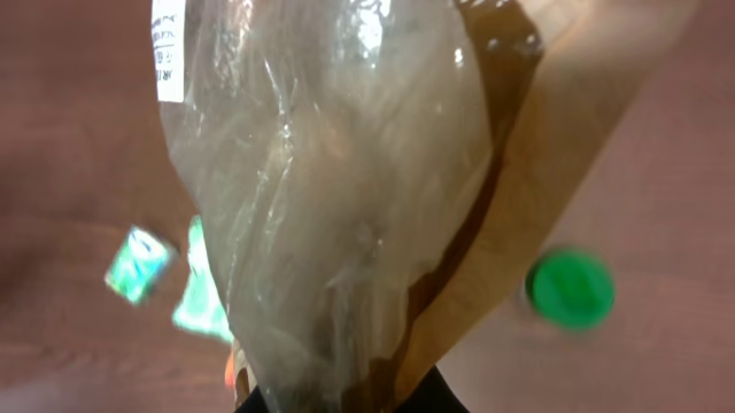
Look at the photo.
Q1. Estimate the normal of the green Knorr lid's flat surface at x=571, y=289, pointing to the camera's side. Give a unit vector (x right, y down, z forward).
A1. (-0.20, -0.09, -0.98)

